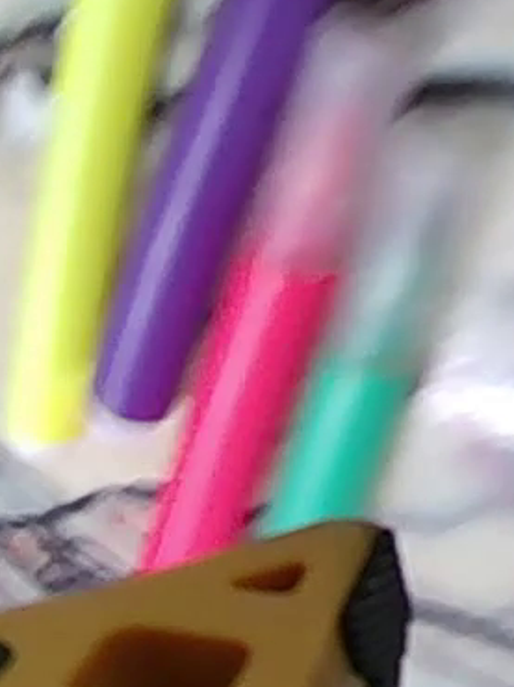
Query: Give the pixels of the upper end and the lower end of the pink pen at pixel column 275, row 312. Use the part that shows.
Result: column 377, row 32 and column 183, row 585
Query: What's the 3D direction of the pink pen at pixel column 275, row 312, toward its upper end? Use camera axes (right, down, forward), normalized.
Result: (0.30, -0.82, -0.49)
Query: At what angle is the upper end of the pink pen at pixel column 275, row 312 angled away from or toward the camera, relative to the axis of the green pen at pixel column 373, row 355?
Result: 10 deg toward the camera
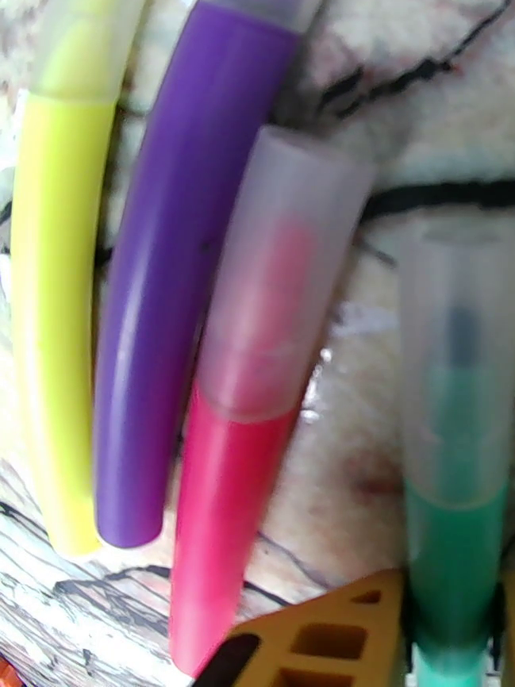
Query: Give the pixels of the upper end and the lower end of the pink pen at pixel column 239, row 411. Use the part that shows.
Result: column 324, row 143 and column 194, row 675
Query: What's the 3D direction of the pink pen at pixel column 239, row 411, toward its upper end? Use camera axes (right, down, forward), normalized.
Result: (0.25, -0.84, -0.48)
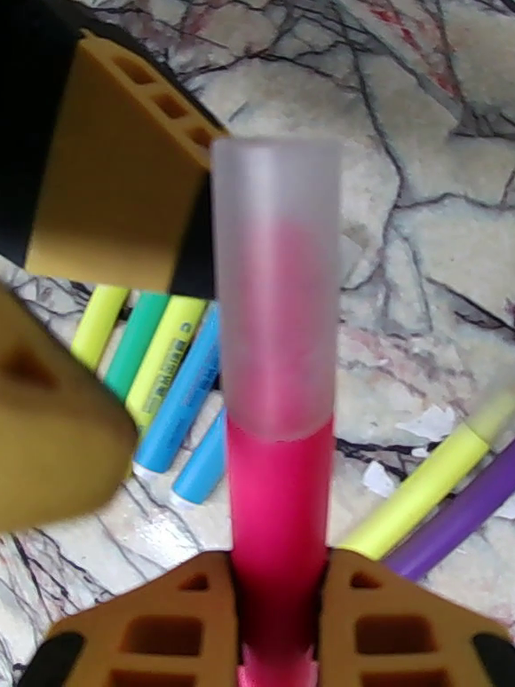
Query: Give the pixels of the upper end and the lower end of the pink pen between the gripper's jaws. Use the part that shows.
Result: column 275, row 138 and column 280, row 686
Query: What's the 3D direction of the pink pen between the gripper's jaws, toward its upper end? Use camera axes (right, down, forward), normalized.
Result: (-0.02, -0.92, -0.39)
